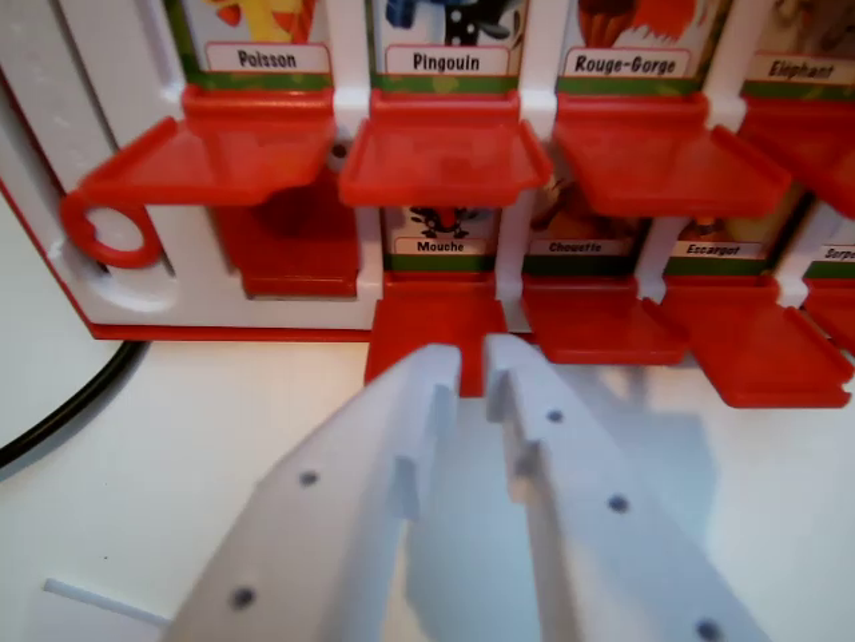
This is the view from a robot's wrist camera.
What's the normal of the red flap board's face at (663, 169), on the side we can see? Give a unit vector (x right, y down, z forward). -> (0.01, -0.77, -0.64)
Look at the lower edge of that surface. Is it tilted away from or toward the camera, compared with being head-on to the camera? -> Toward
